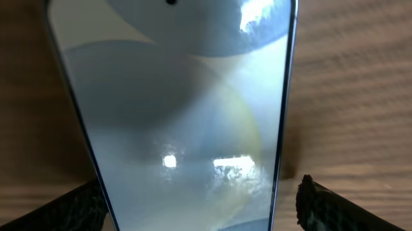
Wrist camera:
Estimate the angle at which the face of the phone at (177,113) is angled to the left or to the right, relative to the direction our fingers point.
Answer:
right by 3°
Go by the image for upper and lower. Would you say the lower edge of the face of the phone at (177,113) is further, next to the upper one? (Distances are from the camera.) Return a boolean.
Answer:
true
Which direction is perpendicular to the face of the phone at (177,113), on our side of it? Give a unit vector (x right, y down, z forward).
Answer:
(0.06, 0.41, -0.91)
